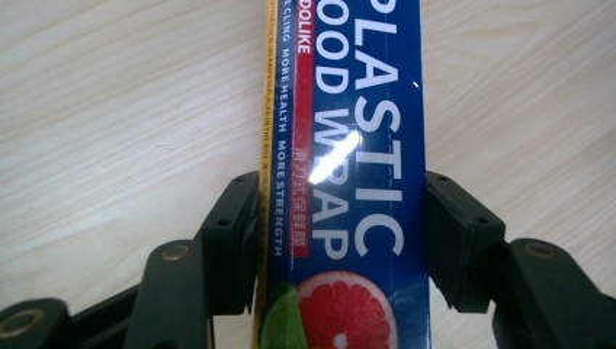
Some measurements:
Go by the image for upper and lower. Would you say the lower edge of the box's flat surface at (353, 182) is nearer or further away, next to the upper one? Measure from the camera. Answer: Nearer
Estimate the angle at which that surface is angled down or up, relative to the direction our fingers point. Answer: 30° up
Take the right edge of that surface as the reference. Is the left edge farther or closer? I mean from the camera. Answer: Closer
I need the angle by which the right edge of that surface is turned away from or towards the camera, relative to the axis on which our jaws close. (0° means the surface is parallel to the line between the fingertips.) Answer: 10° away
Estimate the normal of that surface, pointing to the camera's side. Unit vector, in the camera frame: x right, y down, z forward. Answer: (0.18, -0.21, -0.96)
